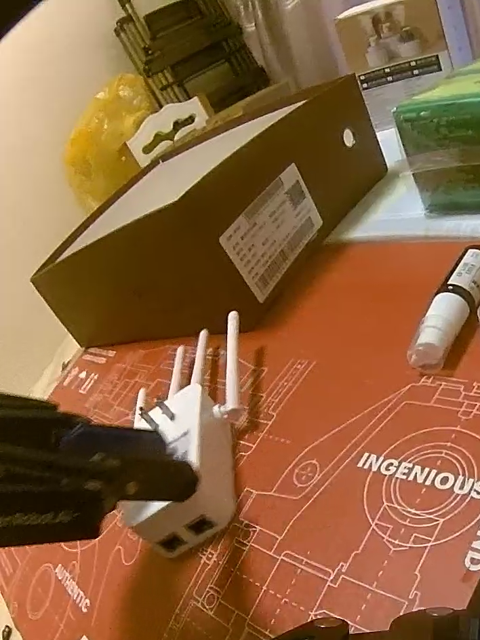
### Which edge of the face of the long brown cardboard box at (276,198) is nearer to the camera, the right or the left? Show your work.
Normal (right, down, forward): x=0.66, y=-0.04, z=-0.75
Result: the left edge

